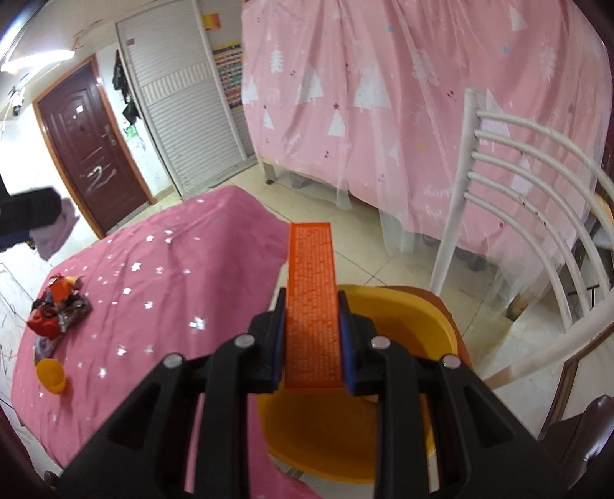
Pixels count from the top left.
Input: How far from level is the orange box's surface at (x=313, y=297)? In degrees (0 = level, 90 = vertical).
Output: 11 deg
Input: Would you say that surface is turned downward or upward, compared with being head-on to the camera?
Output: Upward
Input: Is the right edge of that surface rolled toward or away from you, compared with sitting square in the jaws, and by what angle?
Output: Toward me by 2 deg
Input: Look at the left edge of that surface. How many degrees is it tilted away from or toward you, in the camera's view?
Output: Away from me by 2 deg
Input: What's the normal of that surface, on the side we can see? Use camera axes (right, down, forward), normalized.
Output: (-0.05, -0.62, -0.78)
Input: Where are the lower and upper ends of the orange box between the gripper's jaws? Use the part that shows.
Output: (x=310, y=391) and (x=312, y=223)
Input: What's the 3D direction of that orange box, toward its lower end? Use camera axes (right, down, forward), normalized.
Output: (-0.02, 0.79, -0.61)
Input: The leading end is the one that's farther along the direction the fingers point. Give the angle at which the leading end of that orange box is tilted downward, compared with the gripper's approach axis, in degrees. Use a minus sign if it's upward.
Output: -36
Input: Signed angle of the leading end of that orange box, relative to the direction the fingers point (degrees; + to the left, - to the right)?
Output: -1
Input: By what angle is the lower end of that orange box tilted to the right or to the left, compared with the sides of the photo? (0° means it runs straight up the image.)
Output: To the left by 1 deg
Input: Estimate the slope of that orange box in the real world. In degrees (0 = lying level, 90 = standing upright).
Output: 8 deg
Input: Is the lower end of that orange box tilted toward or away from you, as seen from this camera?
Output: Toward me
